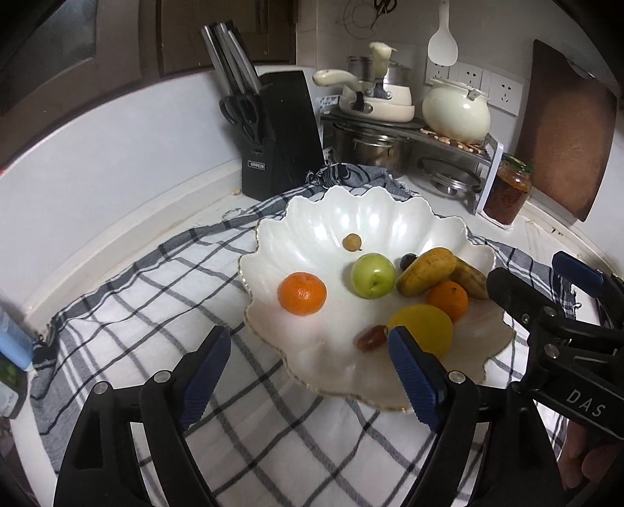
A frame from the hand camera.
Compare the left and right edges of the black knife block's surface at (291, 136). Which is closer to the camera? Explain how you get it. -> Normal (right, down, forward): x=0.79, y=0.42, z=-0.45
Result: left
